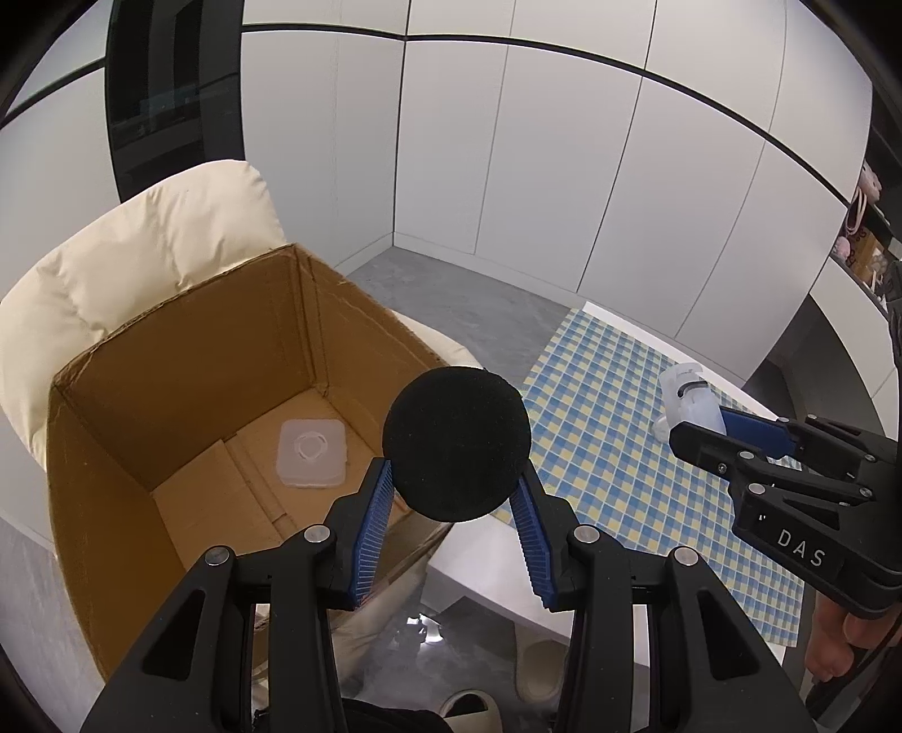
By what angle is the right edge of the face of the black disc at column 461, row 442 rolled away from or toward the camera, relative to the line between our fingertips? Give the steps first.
Normal (right, down, forward): [-0.12, -0.09, -0.99]
Line between the fingertips: [1.00, 0.01, 0.02]
Result: 8 deg toward
